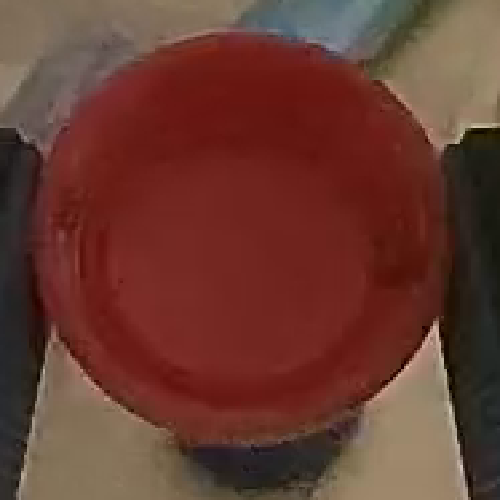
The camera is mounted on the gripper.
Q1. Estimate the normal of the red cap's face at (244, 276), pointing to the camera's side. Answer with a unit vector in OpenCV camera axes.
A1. [-0.15, -0.18, -0.97]

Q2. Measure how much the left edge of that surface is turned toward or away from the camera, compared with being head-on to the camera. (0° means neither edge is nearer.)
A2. 9 degrees away from the camera

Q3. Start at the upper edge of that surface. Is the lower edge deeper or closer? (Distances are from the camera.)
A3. closer

